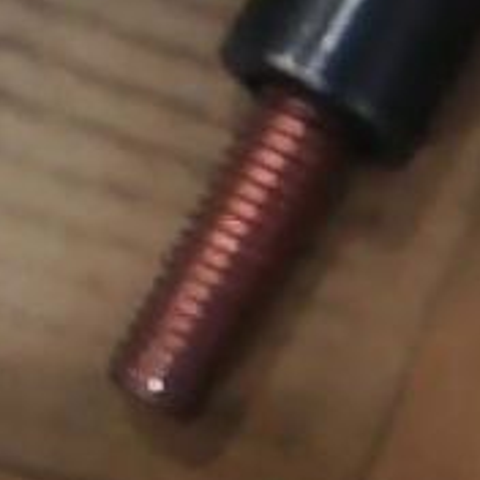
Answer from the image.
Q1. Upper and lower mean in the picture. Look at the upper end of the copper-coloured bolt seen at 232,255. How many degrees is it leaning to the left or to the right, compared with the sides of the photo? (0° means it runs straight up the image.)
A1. right by 32°

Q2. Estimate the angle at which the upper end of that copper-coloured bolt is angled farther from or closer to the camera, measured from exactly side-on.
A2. farther by 1°

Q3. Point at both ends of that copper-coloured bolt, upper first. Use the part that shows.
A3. 325,104 and 140,401

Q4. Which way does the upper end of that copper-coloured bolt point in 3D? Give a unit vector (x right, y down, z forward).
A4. x=0.53, y=-0.84, z=0.03

